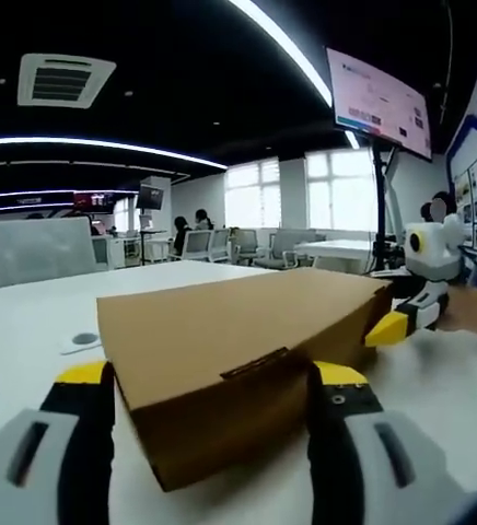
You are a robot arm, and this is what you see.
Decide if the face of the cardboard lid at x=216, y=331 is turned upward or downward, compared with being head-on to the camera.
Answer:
Up.
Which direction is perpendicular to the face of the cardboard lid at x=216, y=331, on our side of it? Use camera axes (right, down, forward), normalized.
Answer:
(0.01, -0.99, -0.15)
